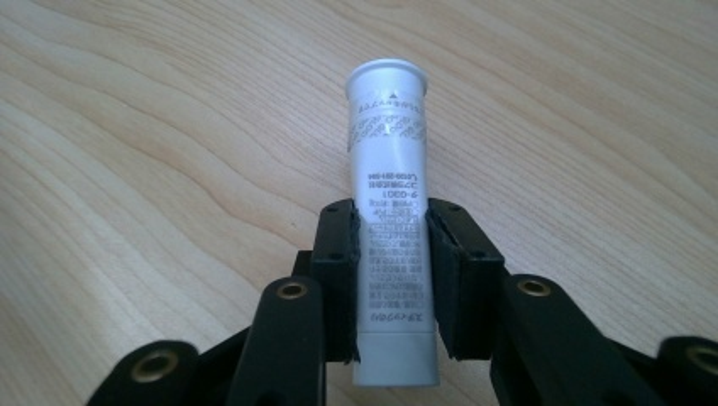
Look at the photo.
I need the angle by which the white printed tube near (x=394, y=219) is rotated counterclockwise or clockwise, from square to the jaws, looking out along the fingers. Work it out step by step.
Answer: Ends: upper (x=387, y=59); lower (x=400, y=385)
Axis, lower to upper (right, down, forward): [-0.01, -0.96, 0.27]
Fingers: [-0.01, -0.31, 0.95]
Result: counterclockwise by 1°
